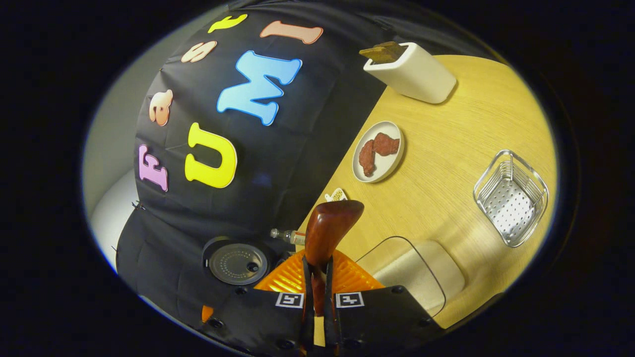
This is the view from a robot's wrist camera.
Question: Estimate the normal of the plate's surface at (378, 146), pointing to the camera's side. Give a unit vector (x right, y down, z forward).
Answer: [-0.89, -0.28, -0.35]

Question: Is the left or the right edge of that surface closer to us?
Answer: Right

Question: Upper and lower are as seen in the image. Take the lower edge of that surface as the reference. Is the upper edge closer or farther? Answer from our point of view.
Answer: Farther

